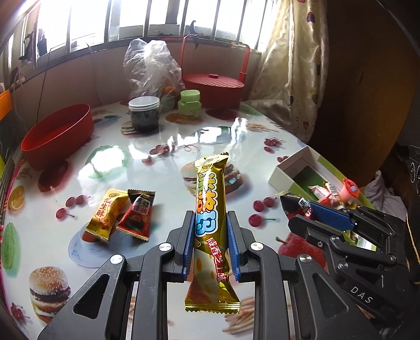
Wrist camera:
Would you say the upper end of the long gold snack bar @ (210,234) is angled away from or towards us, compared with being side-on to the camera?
Away from us

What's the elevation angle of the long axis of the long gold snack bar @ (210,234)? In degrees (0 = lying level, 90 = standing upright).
8°

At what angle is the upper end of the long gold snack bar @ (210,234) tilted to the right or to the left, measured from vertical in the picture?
1° to the right

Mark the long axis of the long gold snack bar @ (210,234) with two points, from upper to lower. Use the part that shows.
(211,152) and (209,314)

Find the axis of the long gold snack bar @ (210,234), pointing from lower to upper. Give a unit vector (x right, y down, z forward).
[0.01, -0.79, 0.62]

